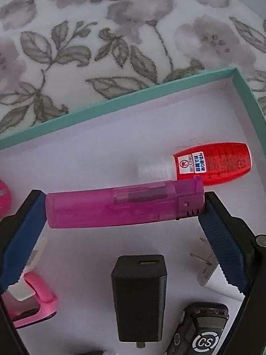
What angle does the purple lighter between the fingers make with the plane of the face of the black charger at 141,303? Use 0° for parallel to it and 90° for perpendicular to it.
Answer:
1 degree
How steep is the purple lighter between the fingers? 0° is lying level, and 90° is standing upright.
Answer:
1 degree
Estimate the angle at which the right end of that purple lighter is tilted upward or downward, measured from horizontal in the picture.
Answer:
up by 6 degrees
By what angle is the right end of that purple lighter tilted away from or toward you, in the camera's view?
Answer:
toward by 8 degrees
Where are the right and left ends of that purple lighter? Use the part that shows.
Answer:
204,195 and 45,211
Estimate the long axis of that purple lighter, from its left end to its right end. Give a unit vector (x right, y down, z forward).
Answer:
[0.99, -0.13, -0.08]
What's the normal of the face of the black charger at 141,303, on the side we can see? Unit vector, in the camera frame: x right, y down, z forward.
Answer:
[-0.06, -0.01, -1.00]
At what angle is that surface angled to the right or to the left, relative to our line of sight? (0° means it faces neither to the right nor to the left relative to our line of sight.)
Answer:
left by 2 degrees
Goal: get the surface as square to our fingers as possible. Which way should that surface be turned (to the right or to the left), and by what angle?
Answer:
turn it right by 7 degrees
